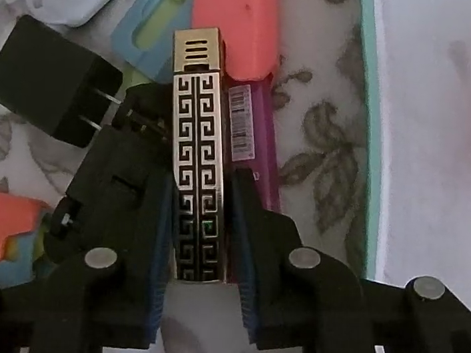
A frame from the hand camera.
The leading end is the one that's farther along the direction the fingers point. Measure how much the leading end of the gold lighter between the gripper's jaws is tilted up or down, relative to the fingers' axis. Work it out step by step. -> Ends: upper x=196, y=28; lower x=202, y=282
Axis, lower to upper (right, down, forward): [-0.04, -0.99, 0.09]
Fingers: [-0.09, -0.49, 0.87]
Result: 55 degrees up
